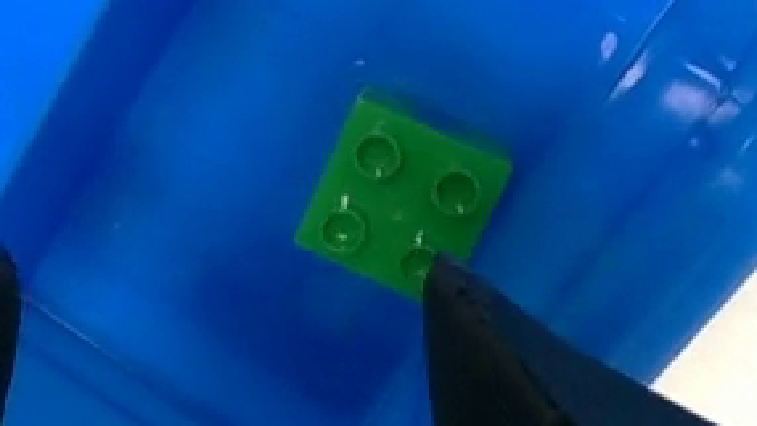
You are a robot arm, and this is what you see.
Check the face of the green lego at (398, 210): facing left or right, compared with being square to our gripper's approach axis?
left

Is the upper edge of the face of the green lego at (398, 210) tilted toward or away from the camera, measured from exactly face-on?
toward

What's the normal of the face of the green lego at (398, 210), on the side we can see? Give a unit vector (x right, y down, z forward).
(-0.08, 0.25, -0.96)

